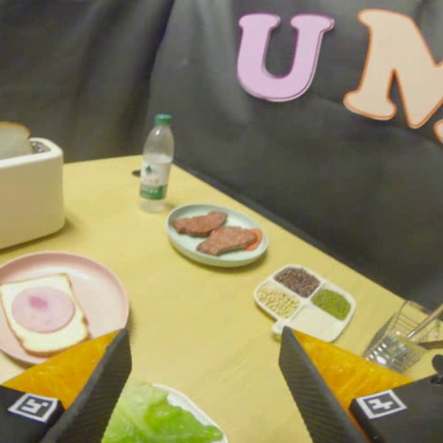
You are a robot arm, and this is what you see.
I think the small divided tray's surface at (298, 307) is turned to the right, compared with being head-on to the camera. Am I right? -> Yes
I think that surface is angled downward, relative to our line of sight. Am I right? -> No
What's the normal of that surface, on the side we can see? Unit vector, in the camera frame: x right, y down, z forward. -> x=0.20, y=-0.81, z=-0.55
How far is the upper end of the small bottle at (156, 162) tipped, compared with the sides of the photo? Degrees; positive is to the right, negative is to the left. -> 8
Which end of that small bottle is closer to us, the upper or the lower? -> The upper end
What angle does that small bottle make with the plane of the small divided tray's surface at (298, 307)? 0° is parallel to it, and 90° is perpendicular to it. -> 79 deg
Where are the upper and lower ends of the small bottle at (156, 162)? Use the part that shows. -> (164, 113) and (151, 211)
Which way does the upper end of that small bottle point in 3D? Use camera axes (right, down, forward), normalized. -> x=0.17, y=-0.91, z=-0.38
